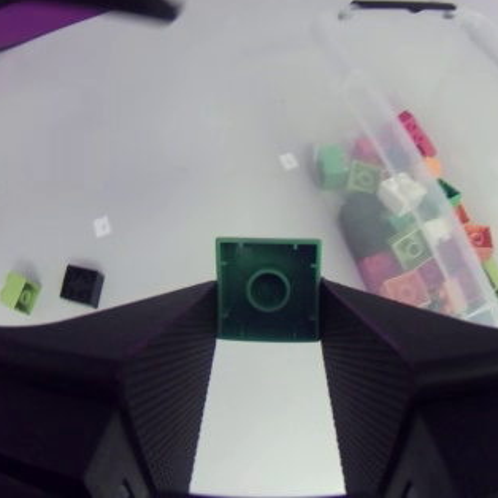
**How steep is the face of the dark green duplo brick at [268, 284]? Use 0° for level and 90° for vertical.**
25 deg

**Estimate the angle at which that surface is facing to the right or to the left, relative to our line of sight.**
Left by 3 deg

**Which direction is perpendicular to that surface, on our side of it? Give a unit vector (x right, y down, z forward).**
x=-0.10, y=0.07, z=-0.99

